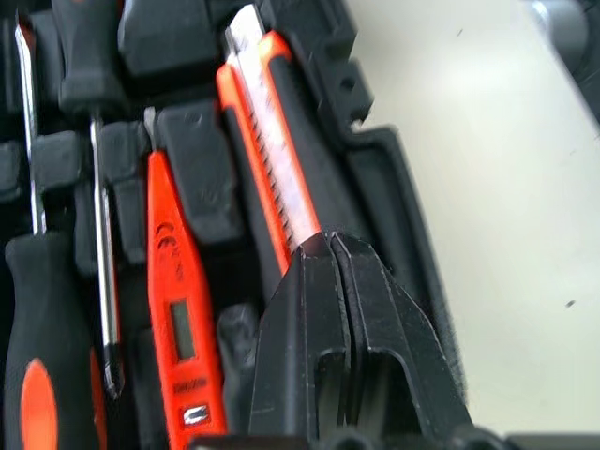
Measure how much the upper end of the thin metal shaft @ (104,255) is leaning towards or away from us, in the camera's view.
15° away
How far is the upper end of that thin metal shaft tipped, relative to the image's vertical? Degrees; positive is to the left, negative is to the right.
5
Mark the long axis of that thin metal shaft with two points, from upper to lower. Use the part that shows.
(94,117) and (116,397)
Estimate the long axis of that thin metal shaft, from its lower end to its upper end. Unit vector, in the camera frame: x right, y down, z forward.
[-0.20, -0.95, 0.24]
